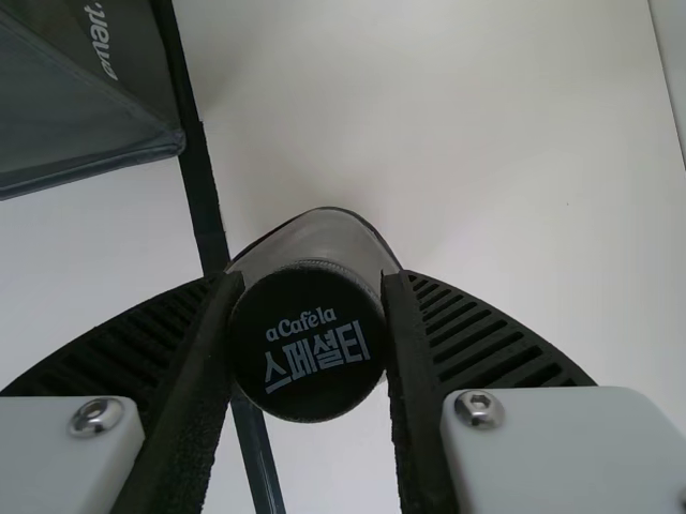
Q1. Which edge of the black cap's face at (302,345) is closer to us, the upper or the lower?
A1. upper

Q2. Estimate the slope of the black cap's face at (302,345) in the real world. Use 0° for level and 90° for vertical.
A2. 10 degrees

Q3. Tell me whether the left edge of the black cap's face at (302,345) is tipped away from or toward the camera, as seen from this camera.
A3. away

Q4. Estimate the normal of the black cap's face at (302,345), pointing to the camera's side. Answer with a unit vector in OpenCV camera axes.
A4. [-0.07, 0.14, -0.99]

